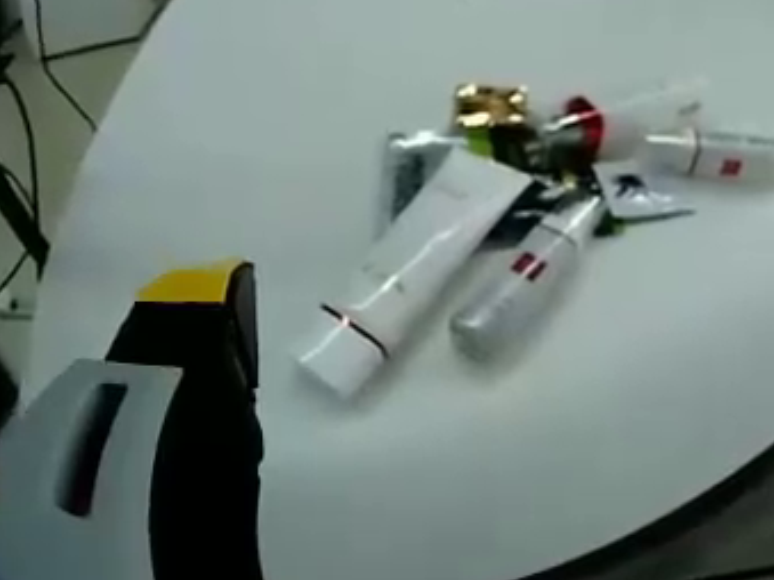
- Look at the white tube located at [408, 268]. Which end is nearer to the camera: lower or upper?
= the lower end
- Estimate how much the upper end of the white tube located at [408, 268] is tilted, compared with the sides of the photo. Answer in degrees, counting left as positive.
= -38
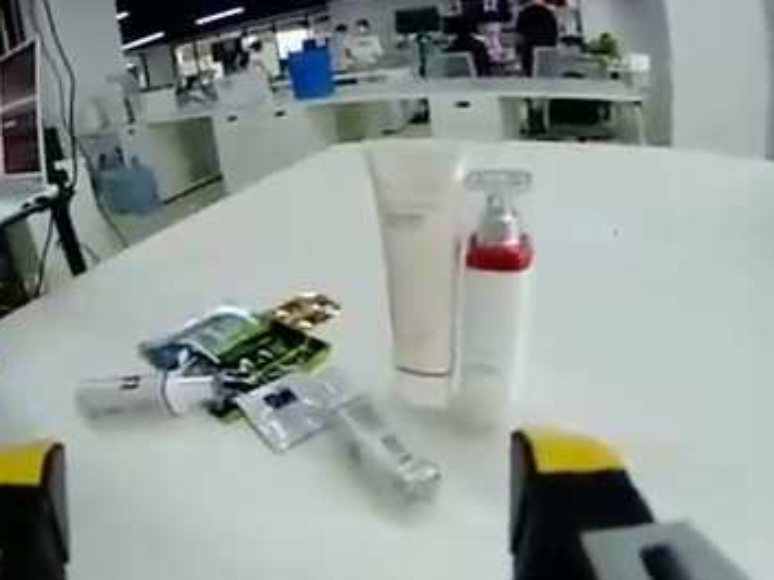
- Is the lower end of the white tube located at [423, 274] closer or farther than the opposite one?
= farther
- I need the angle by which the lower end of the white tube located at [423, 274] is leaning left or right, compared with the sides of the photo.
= 2 deg right
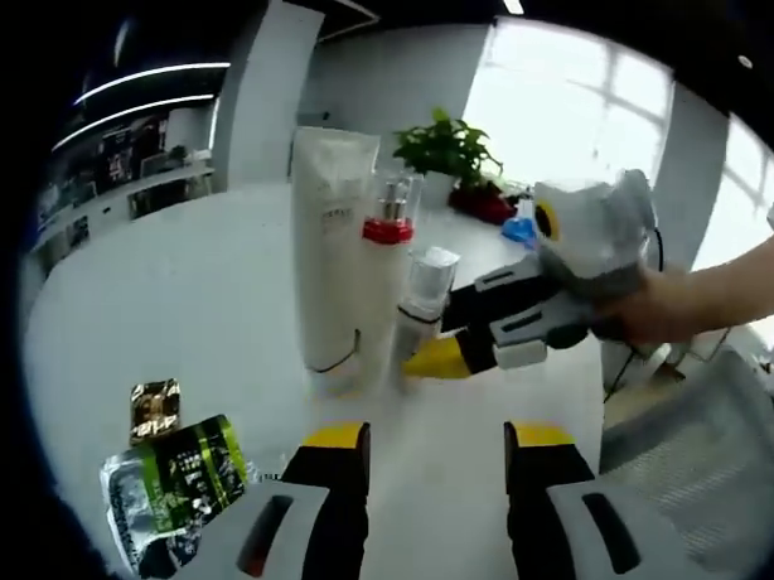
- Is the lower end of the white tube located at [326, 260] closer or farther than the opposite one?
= farther
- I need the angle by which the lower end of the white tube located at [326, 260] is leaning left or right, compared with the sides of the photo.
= 0 deg
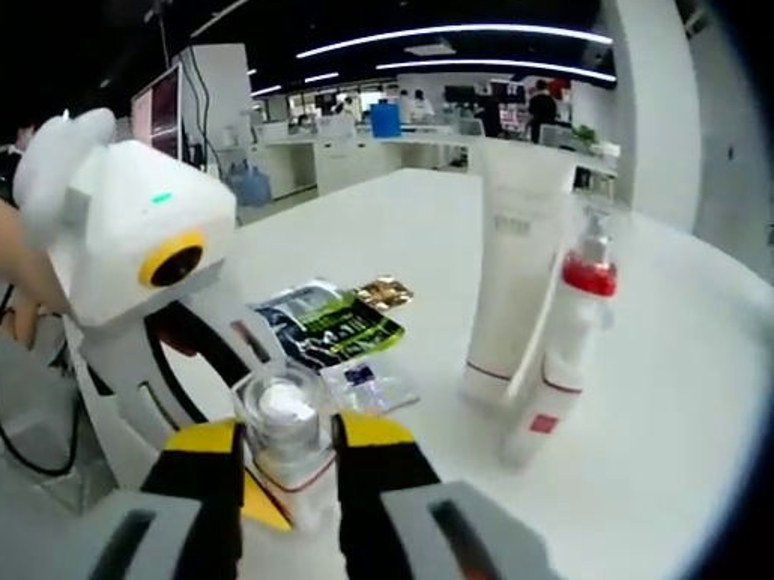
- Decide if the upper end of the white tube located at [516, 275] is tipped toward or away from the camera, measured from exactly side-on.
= toward the camera
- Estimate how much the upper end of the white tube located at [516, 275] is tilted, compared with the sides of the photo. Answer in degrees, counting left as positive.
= -11
